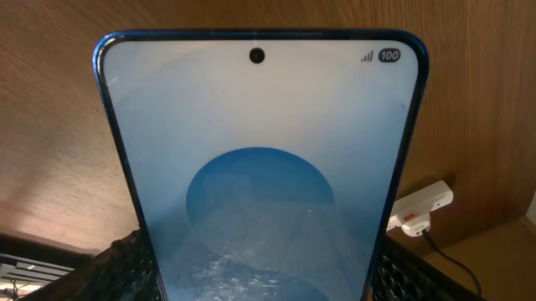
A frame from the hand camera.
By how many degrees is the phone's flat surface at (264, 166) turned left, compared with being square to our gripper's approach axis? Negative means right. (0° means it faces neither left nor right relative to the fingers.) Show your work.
Normal (right, down, forward): [-0.02, 0.42, -0.91]
Fingers: [0.00, -0.44, 0.90]
Result: 1

